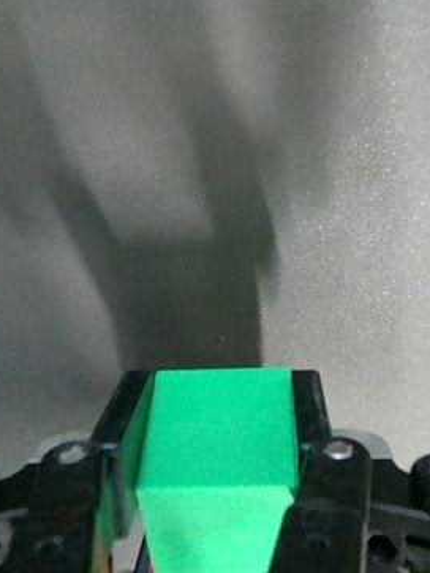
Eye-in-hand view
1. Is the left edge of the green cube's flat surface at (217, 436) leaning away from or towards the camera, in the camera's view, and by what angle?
Away by 4°
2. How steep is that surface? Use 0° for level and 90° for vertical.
88°
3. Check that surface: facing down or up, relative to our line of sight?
Up
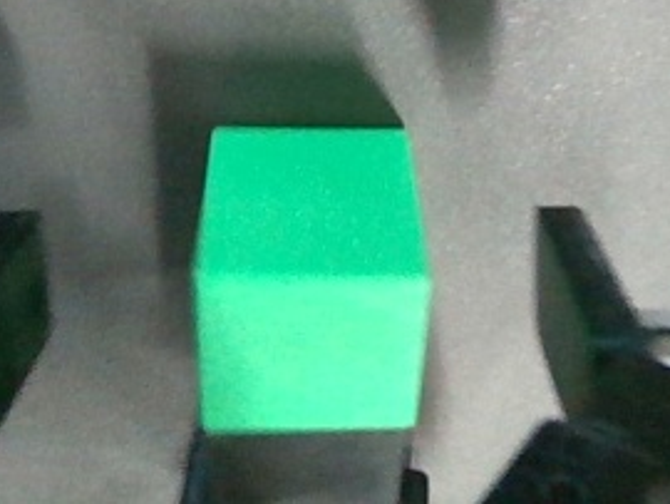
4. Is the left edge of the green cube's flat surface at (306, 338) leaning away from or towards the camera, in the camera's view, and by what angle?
0°
